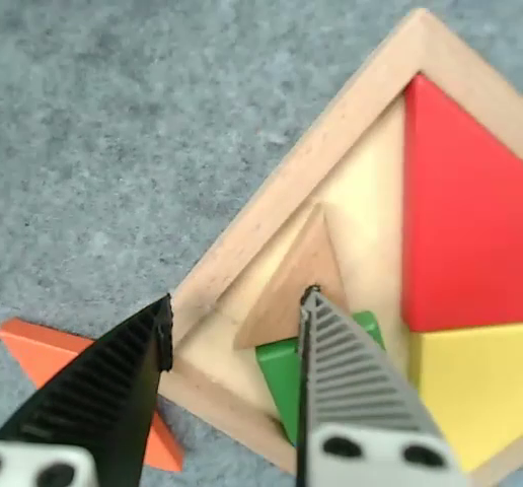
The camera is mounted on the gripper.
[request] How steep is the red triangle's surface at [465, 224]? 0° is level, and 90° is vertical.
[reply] 1°
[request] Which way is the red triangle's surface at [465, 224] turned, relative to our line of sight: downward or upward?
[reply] Down
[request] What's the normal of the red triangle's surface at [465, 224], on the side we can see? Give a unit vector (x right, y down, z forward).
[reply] (0.07, 0.35, -0.93)
